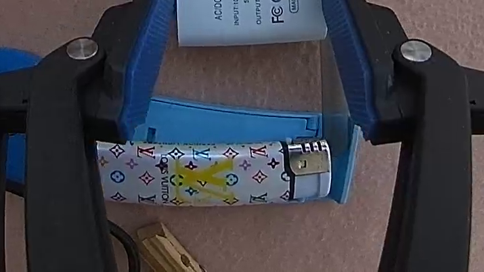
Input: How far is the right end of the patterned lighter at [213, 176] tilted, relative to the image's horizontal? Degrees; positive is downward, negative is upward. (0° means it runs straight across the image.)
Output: -1
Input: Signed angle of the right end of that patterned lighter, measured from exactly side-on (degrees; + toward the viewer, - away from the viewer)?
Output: -6
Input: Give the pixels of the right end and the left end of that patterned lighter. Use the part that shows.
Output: [331, 167] and [95, 169]
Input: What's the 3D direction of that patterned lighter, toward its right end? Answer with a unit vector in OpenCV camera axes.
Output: (0.98, -0.03, 0.17)
